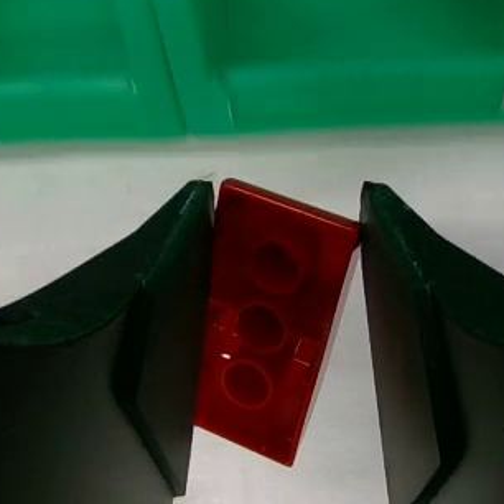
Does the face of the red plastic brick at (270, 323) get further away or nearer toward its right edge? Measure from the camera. nearer
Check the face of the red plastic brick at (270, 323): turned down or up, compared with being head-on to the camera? down
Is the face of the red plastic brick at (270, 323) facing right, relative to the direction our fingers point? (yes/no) no
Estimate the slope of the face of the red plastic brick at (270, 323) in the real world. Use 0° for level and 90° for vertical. 16°
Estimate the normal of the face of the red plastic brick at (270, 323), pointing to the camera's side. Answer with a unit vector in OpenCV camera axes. [-0.26, 0.35, -0.90]
